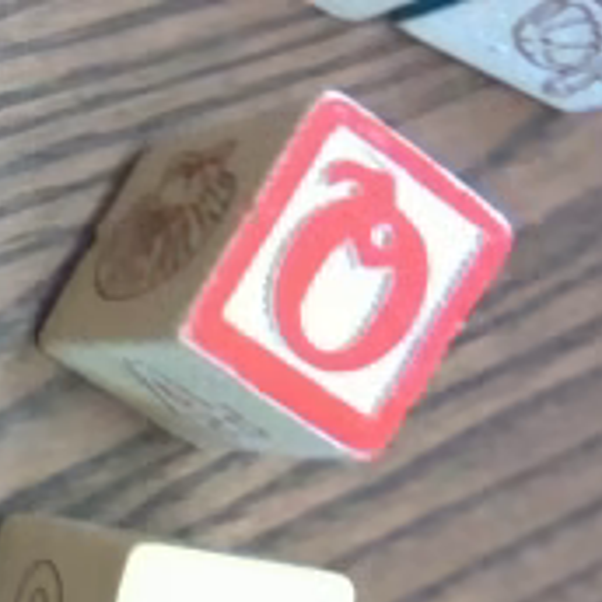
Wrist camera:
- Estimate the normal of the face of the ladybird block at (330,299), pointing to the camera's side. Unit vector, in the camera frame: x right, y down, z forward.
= [0.65, -0.03, -0.76]
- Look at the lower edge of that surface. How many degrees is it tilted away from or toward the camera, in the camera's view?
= Toward by 2 deg
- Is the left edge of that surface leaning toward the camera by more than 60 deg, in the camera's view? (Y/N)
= N
